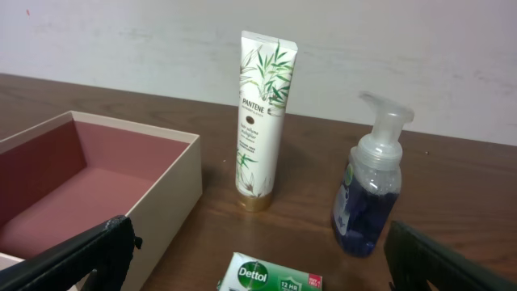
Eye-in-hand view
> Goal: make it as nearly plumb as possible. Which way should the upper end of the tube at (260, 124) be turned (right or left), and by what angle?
turn it 1° left
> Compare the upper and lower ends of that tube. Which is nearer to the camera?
the upper end
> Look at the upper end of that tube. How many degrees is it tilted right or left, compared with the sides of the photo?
6° right
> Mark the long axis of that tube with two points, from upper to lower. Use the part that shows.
(270, 33) and (251, 211)
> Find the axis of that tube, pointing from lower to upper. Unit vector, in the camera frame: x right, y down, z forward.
(0.09, -0.88, -0.46)
